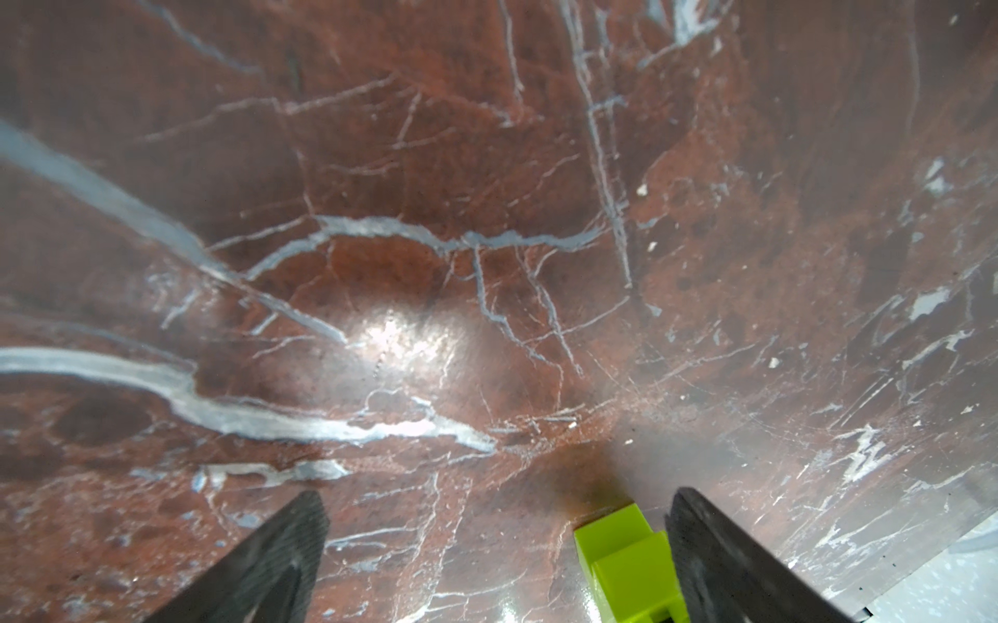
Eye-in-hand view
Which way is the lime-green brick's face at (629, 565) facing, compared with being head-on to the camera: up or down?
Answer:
up
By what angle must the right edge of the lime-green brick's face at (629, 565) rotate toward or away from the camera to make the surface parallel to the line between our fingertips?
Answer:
turn it 18° away from the camera
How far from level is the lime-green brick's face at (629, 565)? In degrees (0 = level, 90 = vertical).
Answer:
84°
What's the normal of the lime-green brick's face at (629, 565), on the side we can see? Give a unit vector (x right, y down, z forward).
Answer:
[-0.31, -0.69, -0.65]
